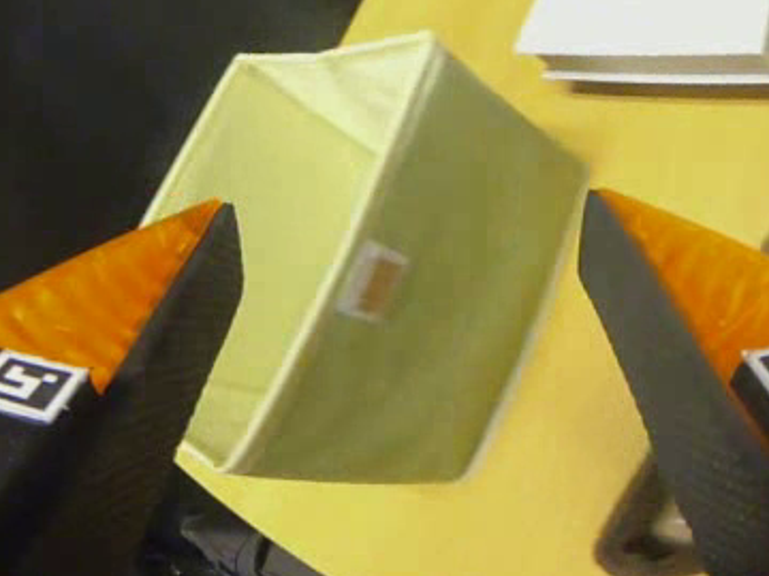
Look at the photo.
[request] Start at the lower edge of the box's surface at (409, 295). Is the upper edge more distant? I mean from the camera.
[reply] Nope.
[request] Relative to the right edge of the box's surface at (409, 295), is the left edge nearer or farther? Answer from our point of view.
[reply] Nearer.
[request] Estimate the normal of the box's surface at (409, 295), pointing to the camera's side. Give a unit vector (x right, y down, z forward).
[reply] x=0.70, y=0.23, z=-0.67
